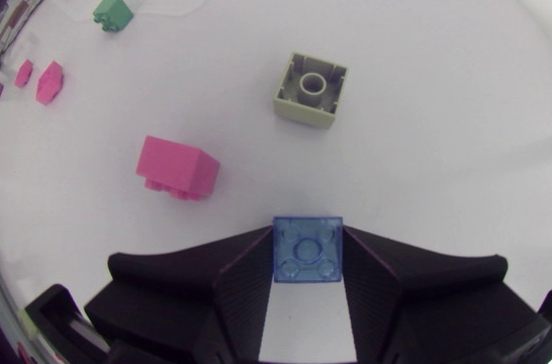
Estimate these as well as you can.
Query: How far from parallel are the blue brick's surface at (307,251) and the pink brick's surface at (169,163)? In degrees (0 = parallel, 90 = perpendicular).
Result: 8°
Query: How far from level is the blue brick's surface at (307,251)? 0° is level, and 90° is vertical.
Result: 7°
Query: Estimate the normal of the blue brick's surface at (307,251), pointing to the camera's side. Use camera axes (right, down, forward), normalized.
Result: [-0.16, -0.13, -0.98]
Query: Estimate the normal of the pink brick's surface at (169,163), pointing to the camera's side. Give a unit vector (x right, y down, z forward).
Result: [-0.03, -0.10, -1.00]
